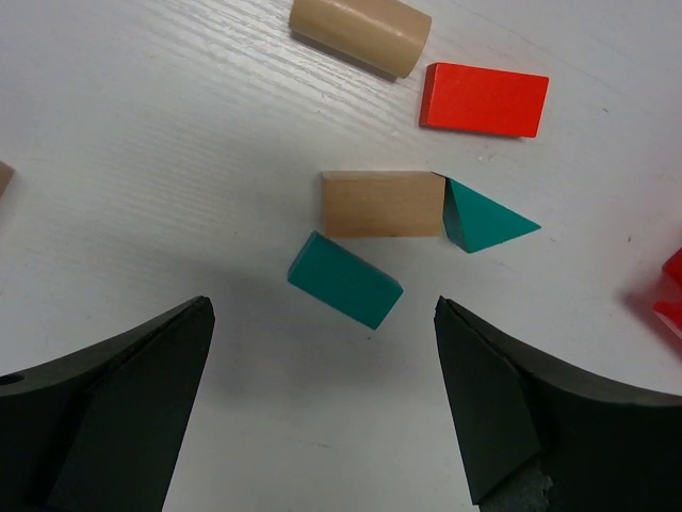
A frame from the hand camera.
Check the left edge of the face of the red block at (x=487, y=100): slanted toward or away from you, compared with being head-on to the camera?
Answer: Toward me.
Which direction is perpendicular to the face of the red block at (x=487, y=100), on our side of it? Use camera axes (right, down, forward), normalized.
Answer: (0.10, 0.29, -0.95)
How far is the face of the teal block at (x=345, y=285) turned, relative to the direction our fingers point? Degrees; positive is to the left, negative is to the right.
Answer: -7
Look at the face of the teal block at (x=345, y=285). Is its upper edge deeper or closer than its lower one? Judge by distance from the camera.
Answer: Closer.
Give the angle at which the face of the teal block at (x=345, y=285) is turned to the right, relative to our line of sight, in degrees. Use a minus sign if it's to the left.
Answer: 7
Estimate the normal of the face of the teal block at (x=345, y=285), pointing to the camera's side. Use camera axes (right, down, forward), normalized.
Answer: (0.10, 0.29, -0.95)
